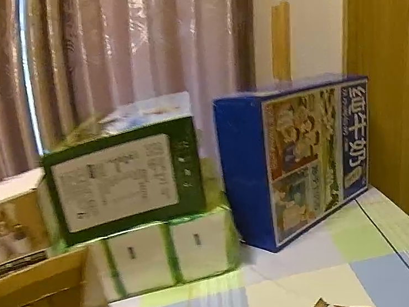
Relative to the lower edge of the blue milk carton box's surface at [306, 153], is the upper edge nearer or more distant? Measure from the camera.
Nearer
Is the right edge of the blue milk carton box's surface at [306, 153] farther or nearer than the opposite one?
Farther
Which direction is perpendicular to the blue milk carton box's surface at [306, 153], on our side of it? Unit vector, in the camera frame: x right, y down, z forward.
x=0.64, y=0.07, z=-0.76
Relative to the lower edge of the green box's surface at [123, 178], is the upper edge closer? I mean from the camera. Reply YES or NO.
YES
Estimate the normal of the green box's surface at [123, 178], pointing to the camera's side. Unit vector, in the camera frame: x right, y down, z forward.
x=0.06, y=0.24, z=-0.97
